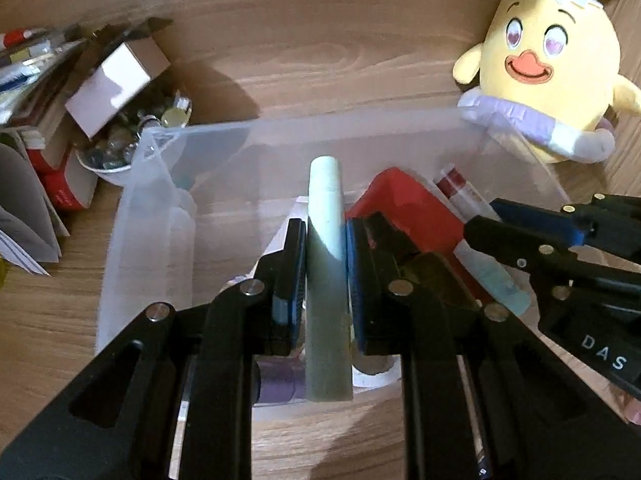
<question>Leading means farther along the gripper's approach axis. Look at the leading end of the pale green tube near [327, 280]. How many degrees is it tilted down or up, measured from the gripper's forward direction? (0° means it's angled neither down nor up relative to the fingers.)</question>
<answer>up by 40°</answer>
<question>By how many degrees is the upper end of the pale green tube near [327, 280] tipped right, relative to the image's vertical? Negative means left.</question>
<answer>-1</answer>
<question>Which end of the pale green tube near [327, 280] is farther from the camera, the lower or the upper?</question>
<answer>upper</answer>
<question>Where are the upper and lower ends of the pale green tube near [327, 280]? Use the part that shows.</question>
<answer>[324, 156] and [330, 401]</answer>
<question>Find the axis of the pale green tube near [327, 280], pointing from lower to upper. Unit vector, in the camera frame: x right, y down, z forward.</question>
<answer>(-0.01, -0.95, 0.32)</answer>
